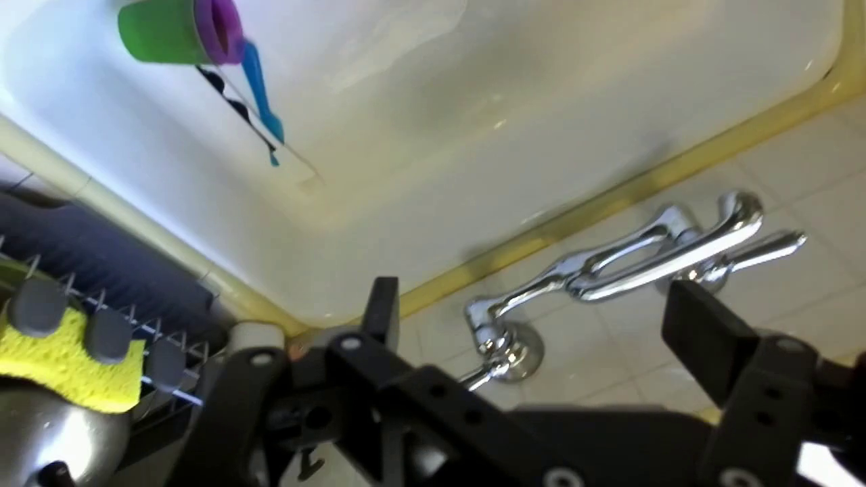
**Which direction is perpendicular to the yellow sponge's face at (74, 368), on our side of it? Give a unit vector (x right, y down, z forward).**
[0.81, -0.54, -0.23]

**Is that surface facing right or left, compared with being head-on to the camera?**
Right.

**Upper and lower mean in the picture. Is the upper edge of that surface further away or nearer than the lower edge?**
Further away.

